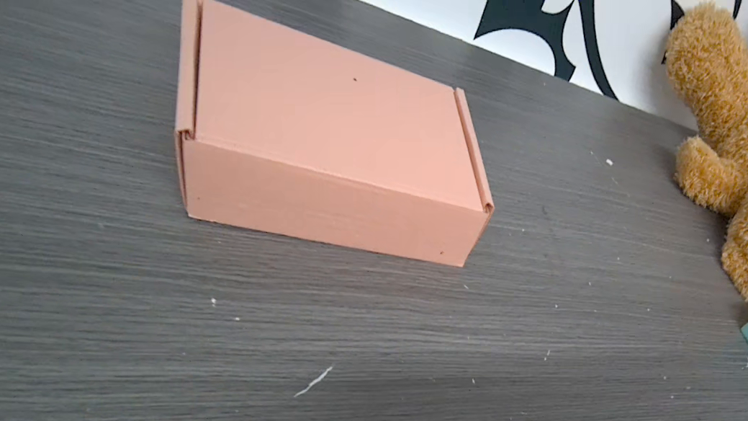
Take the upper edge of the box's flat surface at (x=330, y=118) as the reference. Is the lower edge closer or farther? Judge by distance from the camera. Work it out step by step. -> Normal (right, down, forward): [0.27, -0.72, -0.64]
Result: closer
